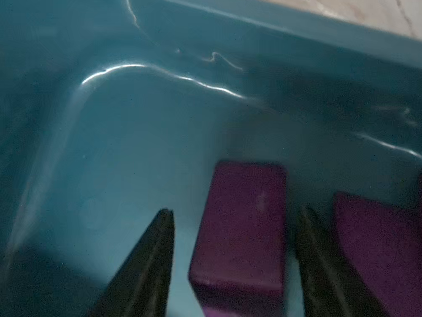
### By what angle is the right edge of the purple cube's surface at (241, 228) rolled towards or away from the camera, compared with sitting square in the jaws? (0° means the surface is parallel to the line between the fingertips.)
3° towards the camera

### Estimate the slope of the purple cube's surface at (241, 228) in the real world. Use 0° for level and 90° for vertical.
39°

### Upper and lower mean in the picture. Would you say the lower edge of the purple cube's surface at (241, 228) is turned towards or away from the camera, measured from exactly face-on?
Towards the camera

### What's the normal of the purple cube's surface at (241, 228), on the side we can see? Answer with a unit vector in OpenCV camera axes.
(-0.12, -0.54, -0.83)

